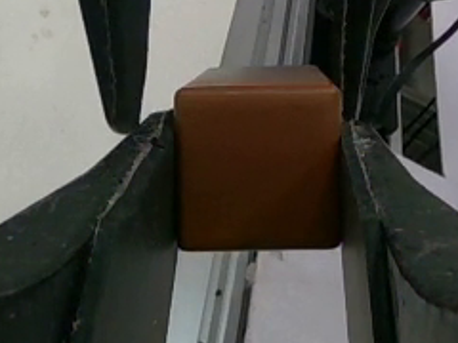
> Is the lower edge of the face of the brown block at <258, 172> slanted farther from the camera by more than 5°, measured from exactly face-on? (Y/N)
Y
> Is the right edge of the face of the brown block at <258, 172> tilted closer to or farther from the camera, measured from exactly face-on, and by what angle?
Closer by 4°.
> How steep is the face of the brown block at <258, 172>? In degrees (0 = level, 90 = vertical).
63°.
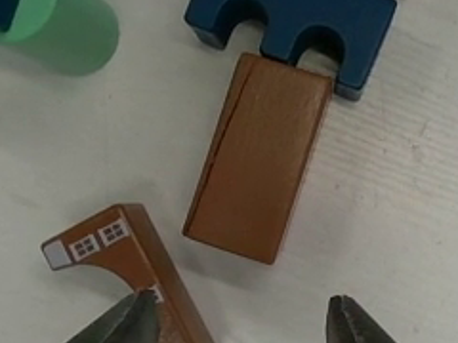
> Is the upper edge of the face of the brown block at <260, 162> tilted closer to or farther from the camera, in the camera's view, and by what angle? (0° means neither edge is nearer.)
Farther by 3°.
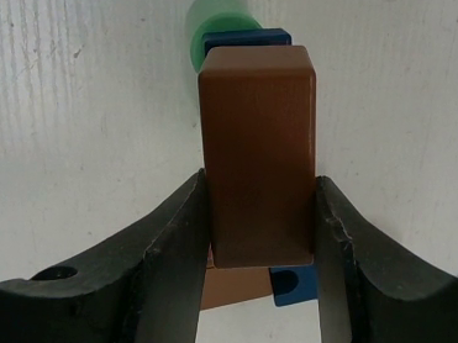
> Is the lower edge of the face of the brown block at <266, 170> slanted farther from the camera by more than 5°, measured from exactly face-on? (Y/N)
Y
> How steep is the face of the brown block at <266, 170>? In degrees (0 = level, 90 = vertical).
6°.
